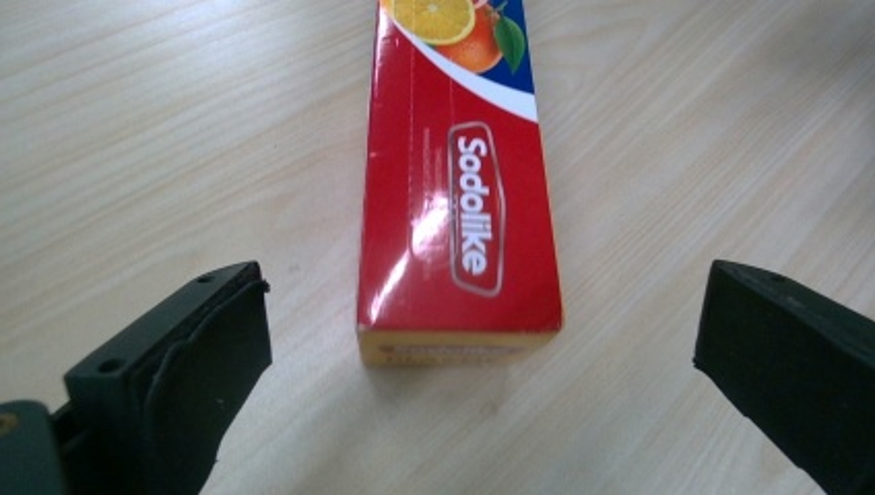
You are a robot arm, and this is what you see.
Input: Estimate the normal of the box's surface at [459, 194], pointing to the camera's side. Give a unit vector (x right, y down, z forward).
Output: x=0.11, y=-0.37, z=-0.92
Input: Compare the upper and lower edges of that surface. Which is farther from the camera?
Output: the upper edge
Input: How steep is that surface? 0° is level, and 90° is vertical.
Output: 1°
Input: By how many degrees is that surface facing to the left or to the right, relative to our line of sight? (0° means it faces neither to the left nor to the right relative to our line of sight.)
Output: 10° to the right
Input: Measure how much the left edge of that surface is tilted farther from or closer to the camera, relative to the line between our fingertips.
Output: 7° closer to the camera
